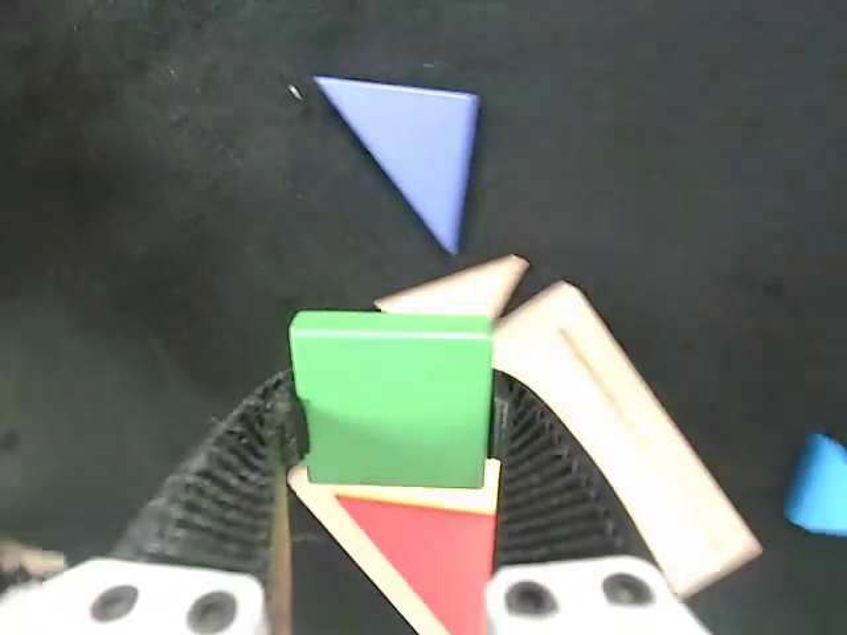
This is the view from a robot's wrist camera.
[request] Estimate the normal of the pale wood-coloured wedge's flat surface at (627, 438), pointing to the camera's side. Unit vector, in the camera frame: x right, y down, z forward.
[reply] (-0.02, 0.25, -0.97)
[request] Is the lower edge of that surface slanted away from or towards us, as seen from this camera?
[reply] Away from us
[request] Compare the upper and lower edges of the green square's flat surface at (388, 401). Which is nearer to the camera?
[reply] The upper edge
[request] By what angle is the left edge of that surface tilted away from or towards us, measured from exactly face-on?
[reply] 5° away from us
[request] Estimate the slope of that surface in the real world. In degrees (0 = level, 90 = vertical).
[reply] 10°
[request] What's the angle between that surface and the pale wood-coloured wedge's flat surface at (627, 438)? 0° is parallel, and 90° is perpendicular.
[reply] 9°
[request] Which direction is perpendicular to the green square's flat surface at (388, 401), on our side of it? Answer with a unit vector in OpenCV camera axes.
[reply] (-0.02, 0.40, -0.92)
